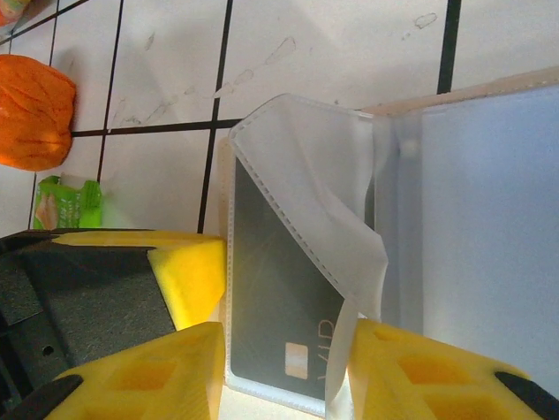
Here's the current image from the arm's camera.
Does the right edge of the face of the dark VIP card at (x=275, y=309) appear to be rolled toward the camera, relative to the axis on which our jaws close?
Yes.
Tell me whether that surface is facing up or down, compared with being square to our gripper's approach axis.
Up.
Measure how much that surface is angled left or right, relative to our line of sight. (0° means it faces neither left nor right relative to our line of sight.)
37° left.
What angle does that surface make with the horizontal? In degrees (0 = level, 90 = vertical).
3°.
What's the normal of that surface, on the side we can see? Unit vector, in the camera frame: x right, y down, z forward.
(-0.58, -0.04, -0.81)
